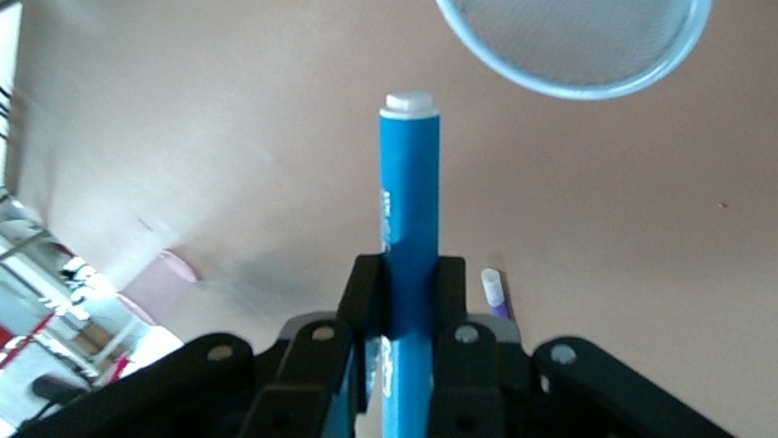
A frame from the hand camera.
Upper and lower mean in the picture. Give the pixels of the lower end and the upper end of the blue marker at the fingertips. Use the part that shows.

(408, 437) and (409, 91)

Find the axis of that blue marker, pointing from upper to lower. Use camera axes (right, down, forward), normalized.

(0.01, 0.94, 0.33)

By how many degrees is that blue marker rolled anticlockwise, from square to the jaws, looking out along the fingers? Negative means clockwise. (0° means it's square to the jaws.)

-1

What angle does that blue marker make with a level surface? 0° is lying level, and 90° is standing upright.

32 degrees

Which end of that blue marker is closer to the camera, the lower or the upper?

Upper

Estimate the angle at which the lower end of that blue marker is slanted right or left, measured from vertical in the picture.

0 degrees

